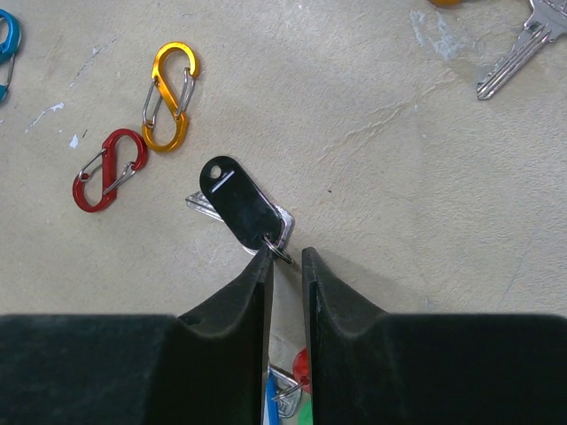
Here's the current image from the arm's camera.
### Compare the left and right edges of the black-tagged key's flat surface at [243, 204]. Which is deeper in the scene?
left

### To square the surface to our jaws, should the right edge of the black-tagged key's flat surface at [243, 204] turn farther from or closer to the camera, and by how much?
turn it farther from the camera by 14 deg

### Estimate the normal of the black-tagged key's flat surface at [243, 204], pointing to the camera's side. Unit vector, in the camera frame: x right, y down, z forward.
[-0.26, 0.01, -0.96]

